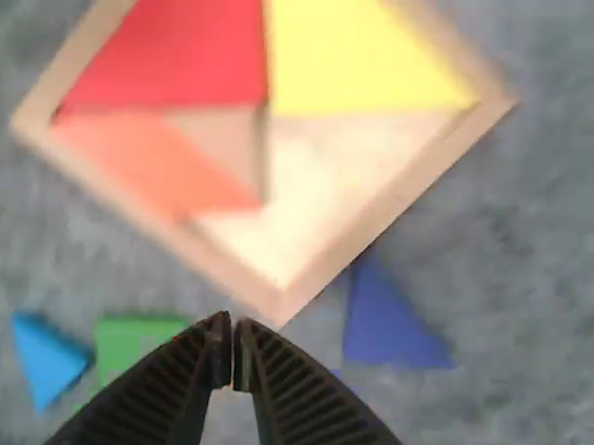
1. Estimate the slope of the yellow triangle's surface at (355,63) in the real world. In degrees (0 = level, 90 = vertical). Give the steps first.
Normal (right, down, forward): [0.14, 0.29, -0.95]
Up: [0.12, 0.29, -0.95]
Result: 1°.
